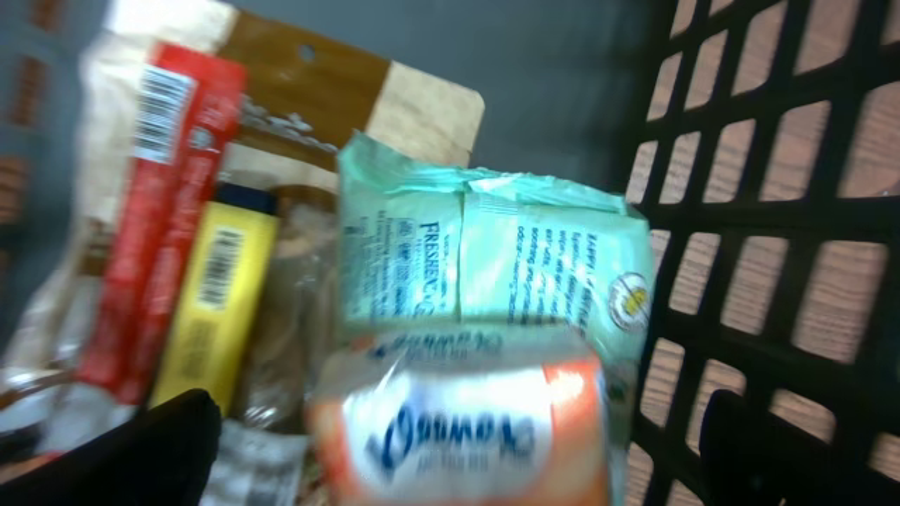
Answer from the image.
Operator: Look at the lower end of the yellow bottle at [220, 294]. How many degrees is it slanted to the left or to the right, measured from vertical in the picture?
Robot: Left by 17°.
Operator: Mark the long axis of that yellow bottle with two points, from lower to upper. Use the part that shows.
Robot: [186, 409] and [252, 188]
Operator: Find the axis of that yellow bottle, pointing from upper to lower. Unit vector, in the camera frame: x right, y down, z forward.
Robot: [-0.27, 0.96, -0.05]
